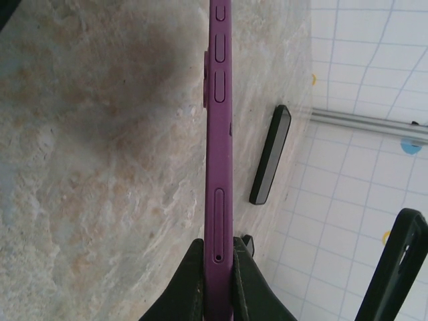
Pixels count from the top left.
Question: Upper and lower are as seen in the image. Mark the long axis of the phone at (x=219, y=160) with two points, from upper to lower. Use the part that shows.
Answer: (x=219, y=0) and (x=218, y=320)

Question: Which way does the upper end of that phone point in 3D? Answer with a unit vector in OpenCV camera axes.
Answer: (0.01, -0.97, 0.24)

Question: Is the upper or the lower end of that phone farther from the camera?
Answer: upper

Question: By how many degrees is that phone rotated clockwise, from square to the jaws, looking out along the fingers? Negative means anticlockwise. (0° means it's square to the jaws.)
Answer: 1

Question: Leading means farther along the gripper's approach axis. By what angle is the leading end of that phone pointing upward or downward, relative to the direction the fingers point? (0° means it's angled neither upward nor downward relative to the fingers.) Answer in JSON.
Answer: {"direction": "up", "degrees": 49}

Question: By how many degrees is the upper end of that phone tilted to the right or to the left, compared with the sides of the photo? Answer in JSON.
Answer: {"direction": "none", "degrees": 0}

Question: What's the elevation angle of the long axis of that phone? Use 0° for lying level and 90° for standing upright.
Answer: 19°

